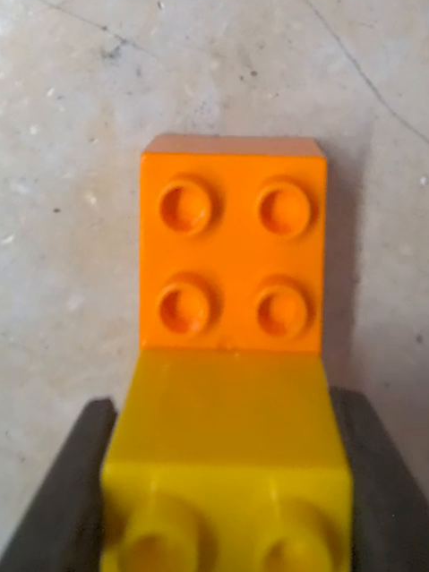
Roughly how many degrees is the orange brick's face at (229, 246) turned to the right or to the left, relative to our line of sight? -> 0°
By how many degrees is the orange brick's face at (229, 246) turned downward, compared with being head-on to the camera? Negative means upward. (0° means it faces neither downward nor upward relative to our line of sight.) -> 11
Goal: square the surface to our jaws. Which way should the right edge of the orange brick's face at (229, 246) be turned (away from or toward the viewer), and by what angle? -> turn it 1° away from the viewer
